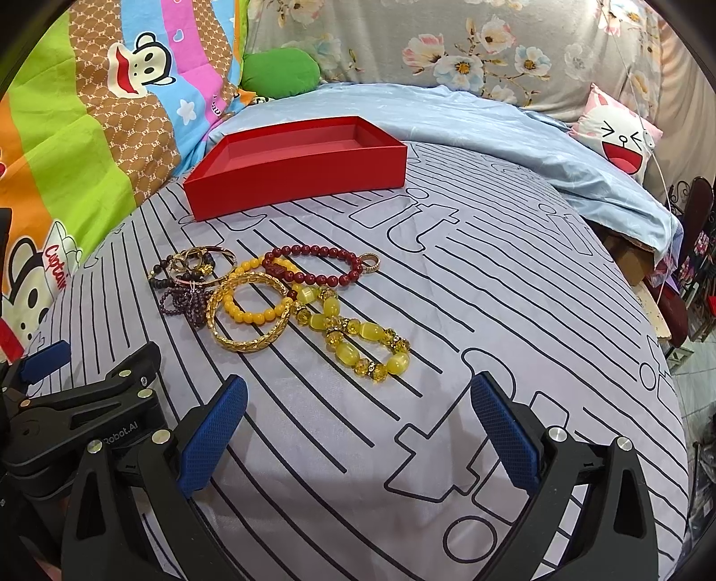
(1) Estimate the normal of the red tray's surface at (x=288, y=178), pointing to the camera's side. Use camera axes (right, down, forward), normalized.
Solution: x=0.23, y=0.71, z=-0.66
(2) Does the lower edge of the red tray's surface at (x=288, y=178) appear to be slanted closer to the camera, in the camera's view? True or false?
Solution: false
